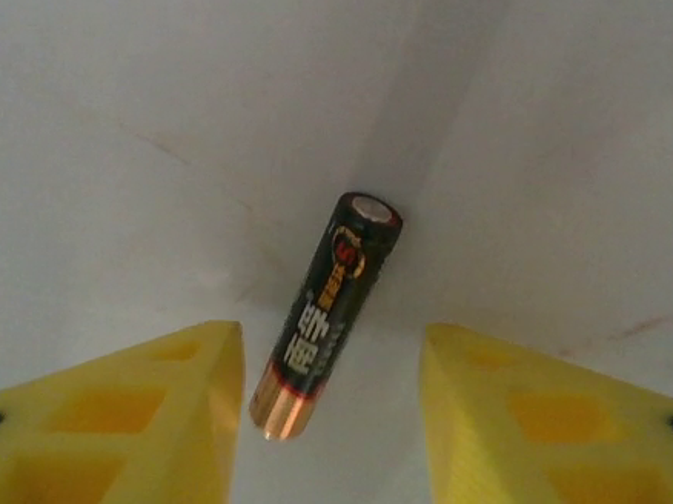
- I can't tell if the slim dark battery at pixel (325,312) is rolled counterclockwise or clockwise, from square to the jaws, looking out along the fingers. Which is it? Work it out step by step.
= Ends: upper (377,199); lower (268,437)
Axis, lower to upper (right, down, forward): [0.36, -0.80, -0.47]
Fingers: [-0.01, -0.61, 0.79]
Result: Clockwise
